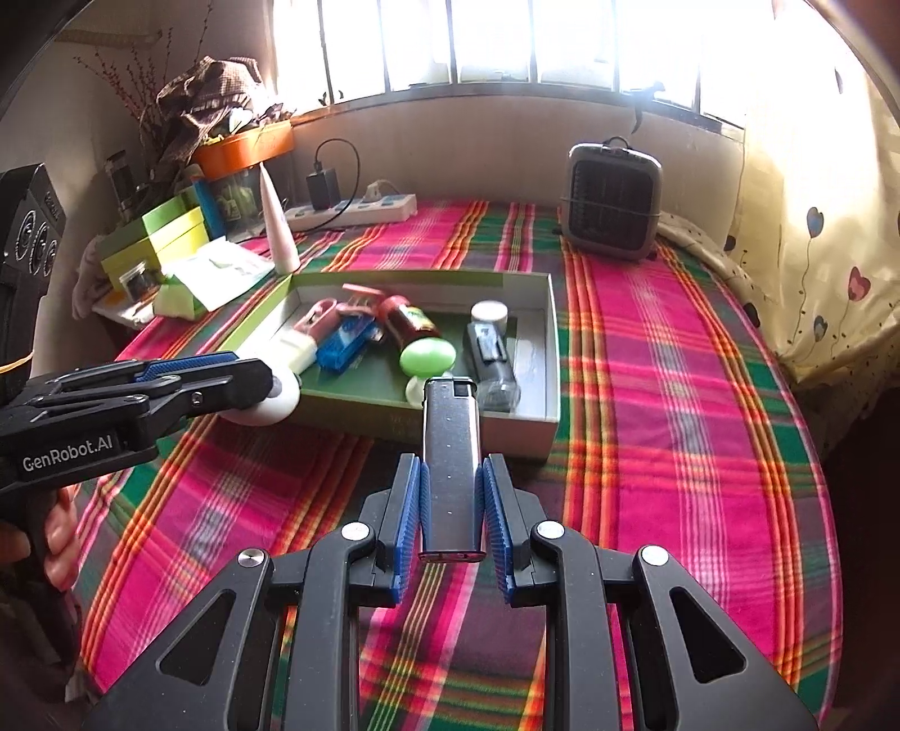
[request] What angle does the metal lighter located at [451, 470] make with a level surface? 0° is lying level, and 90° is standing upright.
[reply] 2°.
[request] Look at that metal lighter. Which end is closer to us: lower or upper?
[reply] Lower.
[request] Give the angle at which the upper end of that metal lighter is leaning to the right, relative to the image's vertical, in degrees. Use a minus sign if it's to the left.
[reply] 0
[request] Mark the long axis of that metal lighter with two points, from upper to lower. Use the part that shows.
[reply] [451, 377] and [451, 562]
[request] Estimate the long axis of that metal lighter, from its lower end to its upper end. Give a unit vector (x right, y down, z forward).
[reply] [0.00, -0.70, 0.72]
